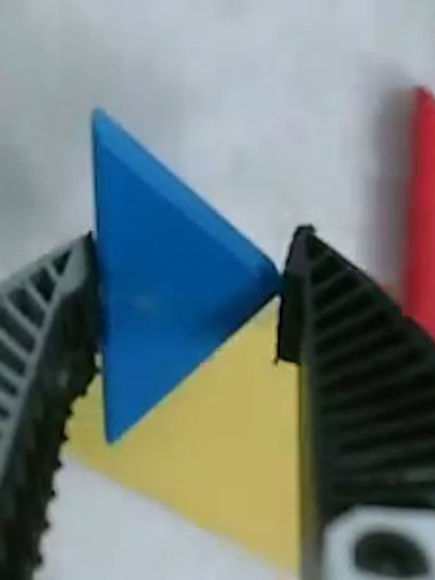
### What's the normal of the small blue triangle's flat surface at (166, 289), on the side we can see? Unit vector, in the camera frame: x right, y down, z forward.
[-0.02, 0.51, -0.86]

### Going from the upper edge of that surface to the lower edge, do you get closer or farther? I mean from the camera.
Farther

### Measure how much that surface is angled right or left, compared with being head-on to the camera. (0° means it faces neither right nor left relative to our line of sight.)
Left by 5°

